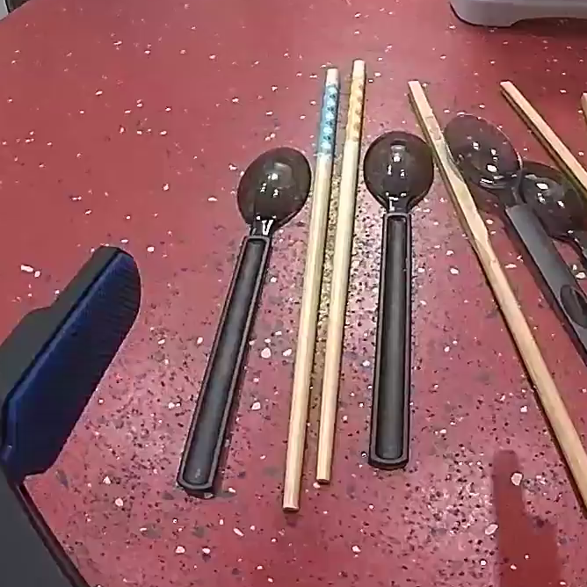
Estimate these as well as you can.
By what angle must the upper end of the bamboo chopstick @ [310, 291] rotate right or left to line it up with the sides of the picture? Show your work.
Ends: upper [335, 68]; lower [291, 510]
Result: Turn it 6° left.
